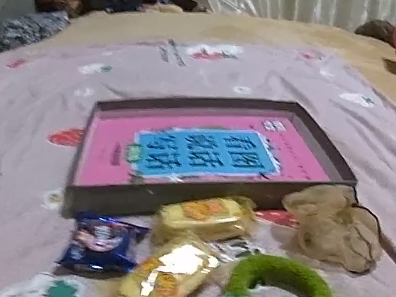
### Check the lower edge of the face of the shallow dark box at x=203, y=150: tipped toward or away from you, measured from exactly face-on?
toward

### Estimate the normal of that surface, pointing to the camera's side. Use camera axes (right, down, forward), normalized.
x=0.03, y=-0.87, z=-0.49

